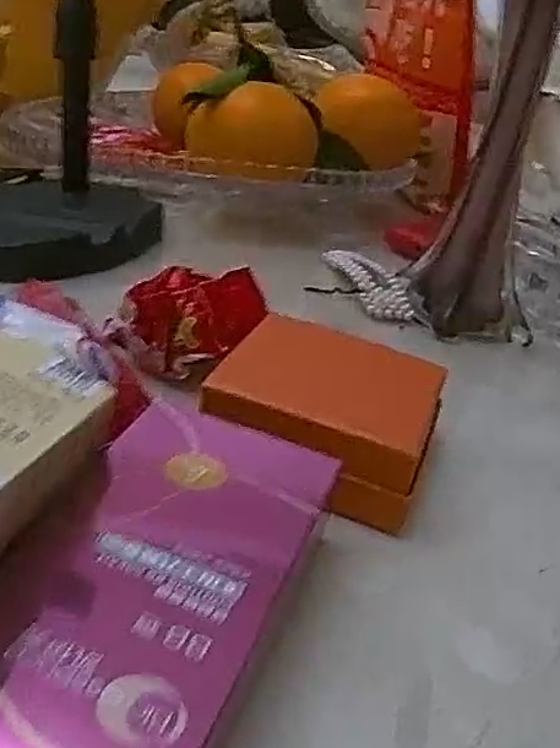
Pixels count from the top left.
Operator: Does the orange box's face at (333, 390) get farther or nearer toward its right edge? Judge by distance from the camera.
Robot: Farther
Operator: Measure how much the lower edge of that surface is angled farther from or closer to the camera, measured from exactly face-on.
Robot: Closer by 60°
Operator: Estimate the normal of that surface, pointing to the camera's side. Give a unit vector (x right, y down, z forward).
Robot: (0.16, -0.86, -0.49)
